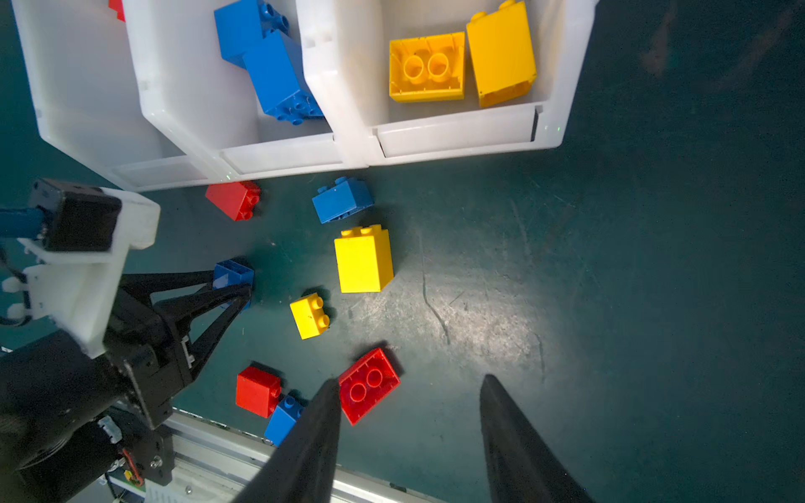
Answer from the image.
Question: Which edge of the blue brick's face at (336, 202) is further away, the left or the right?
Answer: Left

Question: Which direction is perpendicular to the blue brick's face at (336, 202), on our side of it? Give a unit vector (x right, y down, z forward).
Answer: x=-0.23, y=0.17, z=-0.96

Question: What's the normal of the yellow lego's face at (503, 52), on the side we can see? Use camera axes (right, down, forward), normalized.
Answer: x=-0.25, y=0.19, z=-0.95

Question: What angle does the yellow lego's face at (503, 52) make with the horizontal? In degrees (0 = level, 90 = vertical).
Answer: 1°

